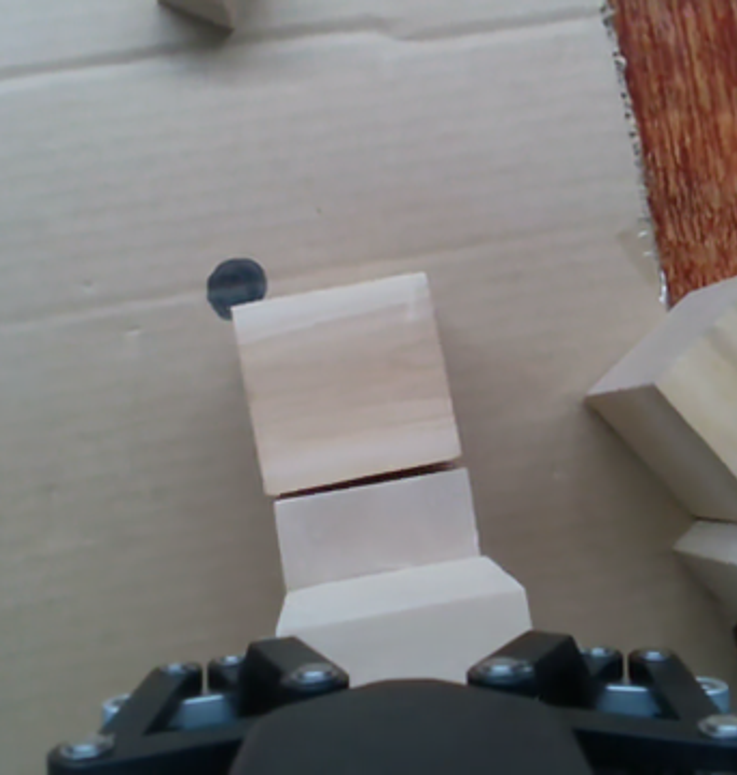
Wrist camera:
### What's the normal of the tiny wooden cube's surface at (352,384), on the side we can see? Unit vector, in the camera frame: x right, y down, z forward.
x=0.01, y=-0.07, z=-1.00

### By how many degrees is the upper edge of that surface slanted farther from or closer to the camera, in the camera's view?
farther by 4 deg

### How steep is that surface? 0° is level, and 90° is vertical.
1 deg

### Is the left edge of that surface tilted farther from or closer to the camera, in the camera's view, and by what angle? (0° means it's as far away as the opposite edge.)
0 deg

